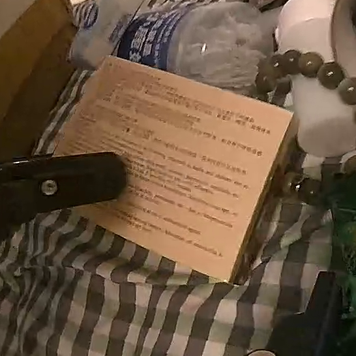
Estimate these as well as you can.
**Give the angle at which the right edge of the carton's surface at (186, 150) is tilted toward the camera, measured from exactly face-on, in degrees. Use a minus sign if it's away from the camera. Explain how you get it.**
Normal (right, down, forward): x=-0.35, y=-0.25, z=-0.90
Result: 20

